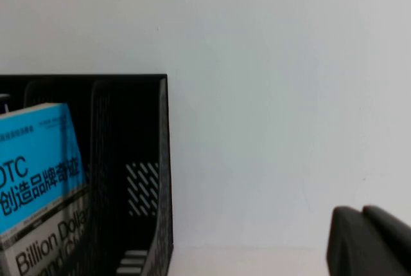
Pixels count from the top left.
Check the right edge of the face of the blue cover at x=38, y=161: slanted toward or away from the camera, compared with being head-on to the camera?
away from the camera
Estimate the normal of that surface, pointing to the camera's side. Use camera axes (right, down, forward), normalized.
[0.98, -0.08, -0.18]
